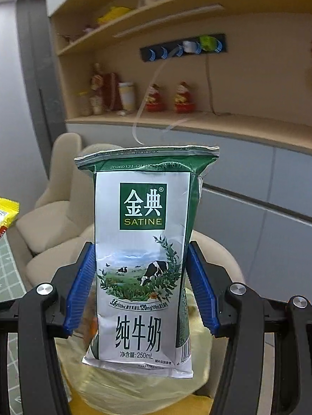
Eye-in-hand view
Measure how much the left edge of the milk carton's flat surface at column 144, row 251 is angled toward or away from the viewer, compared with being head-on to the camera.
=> away by 3 degrees
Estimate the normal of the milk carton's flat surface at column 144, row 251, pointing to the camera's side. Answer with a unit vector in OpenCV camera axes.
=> x=0.00, y=0.00, z=-1.00
